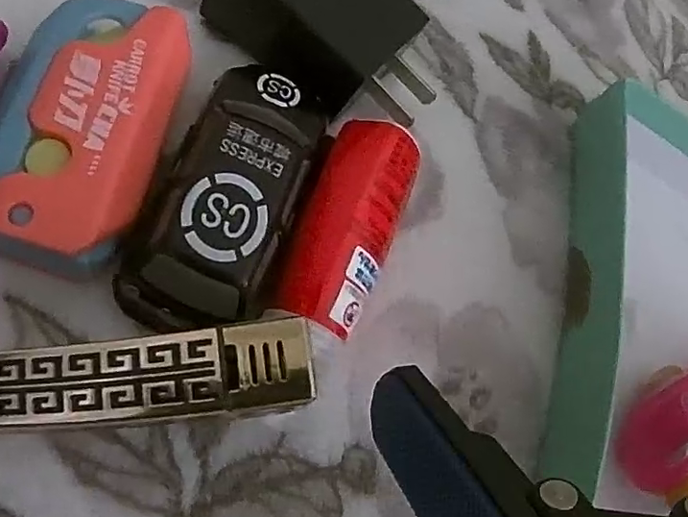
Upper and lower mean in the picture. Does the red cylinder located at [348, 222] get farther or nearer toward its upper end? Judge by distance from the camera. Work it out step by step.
Ends: upper [386, 120]; lower [305, 322]
Axis, lower to upper (right, down, forward): (0.36, -0.86, 0.36)
Result: farther
